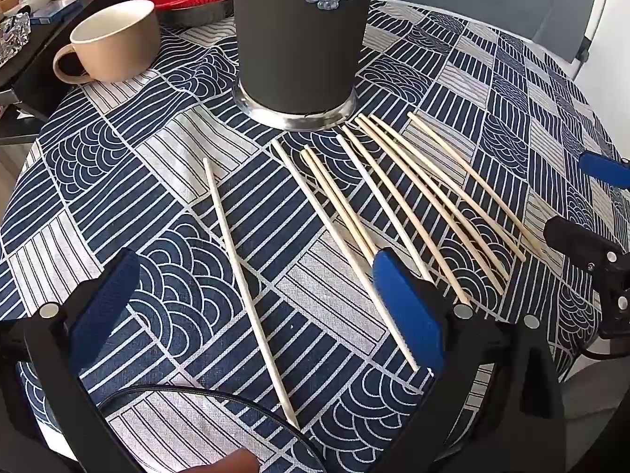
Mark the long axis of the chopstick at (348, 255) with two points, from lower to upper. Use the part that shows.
(417, 370) and (272, 140)
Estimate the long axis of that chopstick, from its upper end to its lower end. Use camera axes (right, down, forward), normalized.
(0.51, 0.83, -0.23)
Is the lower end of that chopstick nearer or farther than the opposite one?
nearer
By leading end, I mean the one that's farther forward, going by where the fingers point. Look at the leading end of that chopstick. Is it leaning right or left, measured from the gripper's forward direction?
left
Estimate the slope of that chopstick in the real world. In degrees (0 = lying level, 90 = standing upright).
2°
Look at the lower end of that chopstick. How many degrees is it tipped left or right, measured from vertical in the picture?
32° right
